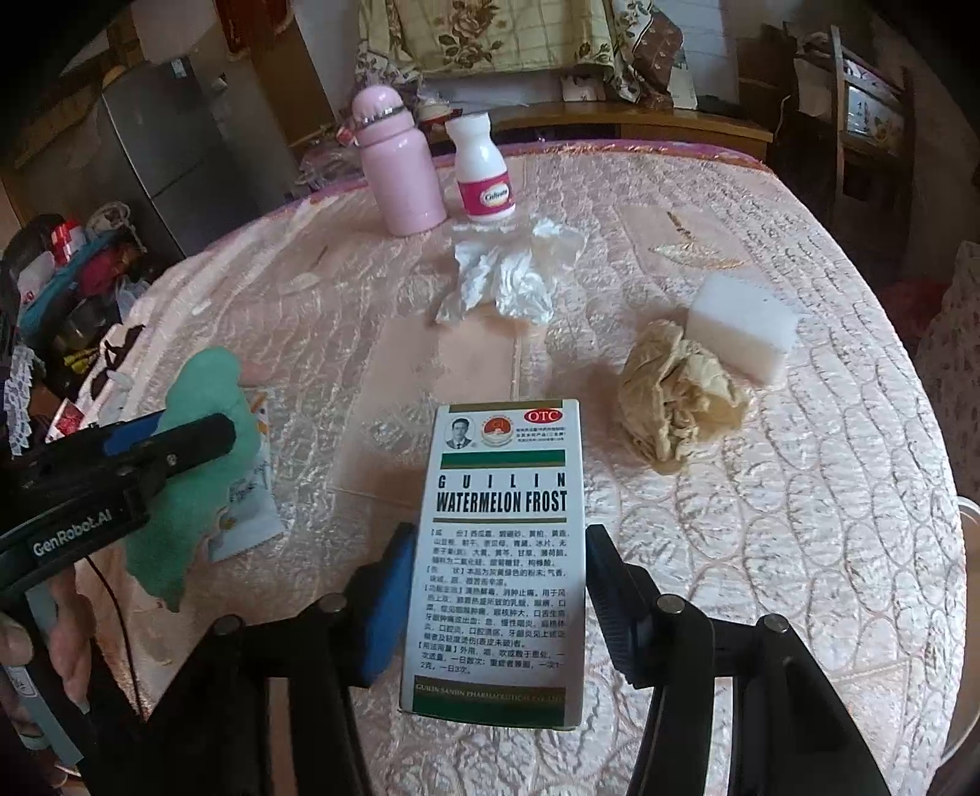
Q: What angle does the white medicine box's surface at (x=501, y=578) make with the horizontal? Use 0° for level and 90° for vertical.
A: 3 deg
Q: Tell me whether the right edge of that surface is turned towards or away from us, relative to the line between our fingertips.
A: towards
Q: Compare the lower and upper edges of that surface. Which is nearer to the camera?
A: the lower edge
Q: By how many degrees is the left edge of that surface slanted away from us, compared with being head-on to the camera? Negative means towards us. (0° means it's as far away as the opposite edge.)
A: 8
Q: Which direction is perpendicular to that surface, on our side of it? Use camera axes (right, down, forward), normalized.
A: x=-0.17, y=-0.62, z=-0.76
